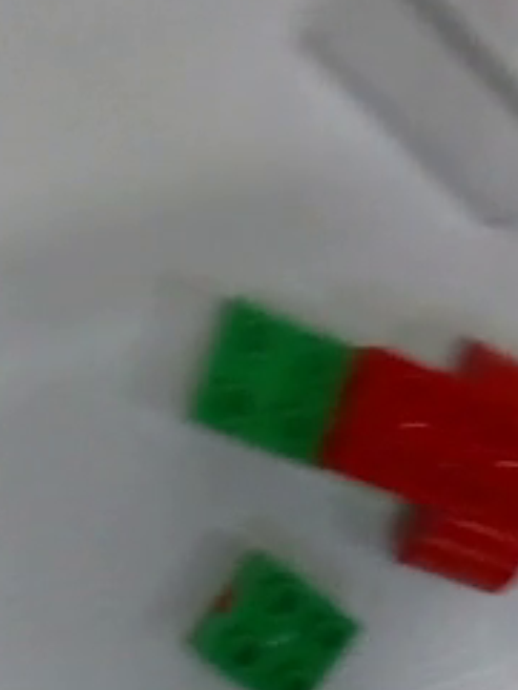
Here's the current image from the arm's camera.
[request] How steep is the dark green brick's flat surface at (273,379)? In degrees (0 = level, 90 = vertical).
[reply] 6 deg
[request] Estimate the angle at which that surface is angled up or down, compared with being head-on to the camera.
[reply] 3 deg up
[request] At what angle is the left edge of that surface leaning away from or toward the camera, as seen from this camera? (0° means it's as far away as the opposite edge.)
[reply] 11 deg toward
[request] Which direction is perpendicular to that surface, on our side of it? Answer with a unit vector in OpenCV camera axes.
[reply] (0.19, -0.07, -0.98)
